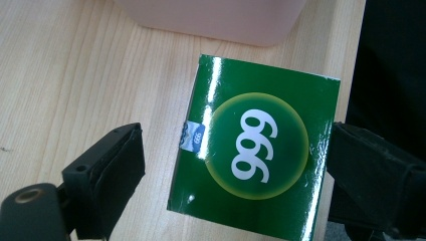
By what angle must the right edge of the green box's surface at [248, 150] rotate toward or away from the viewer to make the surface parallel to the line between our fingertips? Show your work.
Normal (right, down, forward): [-0.07, -0.09, -0.99]
Line between the fingertips: [1.00, 0.00, 0.00]
Result: turn it away from the viewer by 4 degrees
